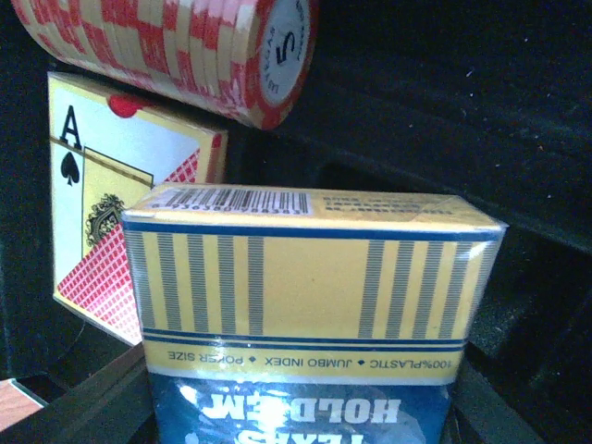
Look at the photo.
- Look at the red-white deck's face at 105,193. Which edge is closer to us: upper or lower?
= Upper
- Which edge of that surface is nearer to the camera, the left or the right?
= Right
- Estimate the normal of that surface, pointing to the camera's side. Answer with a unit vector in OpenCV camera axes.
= [-0.36, 0.29, -0.88]
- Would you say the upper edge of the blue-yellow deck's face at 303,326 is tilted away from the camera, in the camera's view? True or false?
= False
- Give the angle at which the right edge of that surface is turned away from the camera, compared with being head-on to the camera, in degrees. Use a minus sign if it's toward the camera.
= 2
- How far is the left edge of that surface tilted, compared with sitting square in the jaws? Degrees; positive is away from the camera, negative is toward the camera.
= -2
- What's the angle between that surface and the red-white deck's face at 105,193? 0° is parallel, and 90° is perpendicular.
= 22°
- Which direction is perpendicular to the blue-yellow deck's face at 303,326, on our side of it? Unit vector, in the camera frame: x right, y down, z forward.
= [0.01, 0.31, -0.95]
